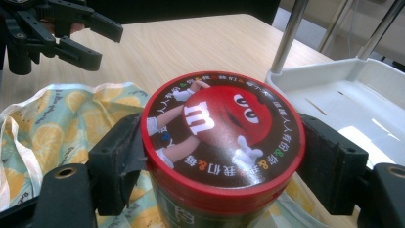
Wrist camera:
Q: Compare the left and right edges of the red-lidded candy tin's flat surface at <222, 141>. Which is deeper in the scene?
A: The right edge.
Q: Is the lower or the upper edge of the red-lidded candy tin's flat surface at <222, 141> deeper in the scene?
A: The upper edge.
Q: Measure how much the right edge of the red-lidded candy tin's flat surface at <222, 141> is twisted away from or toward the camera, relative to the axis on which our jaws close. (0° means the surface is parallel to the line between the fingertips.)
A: 3 degrees away from the camera.
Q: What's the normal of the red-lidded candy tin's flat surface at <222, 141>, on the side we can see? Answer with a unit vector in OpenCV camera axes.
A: (0.08, -0.67, -0.74)
